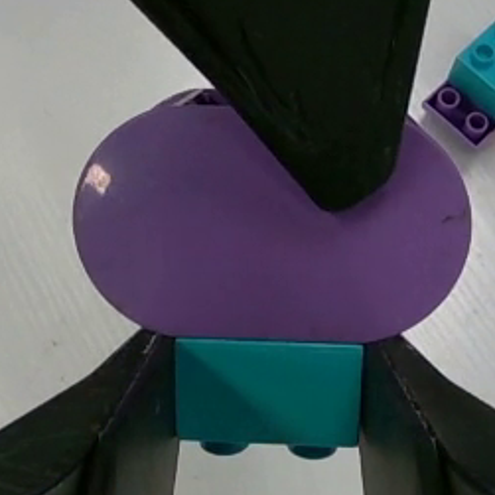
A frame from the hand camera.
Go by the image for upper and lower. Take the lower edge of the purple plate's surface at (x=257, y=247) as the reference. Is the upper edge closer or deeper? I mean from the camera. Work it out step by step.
Normal (right, down, forward): x=-0.06, y=0.27, z=-0.96
Result: closer
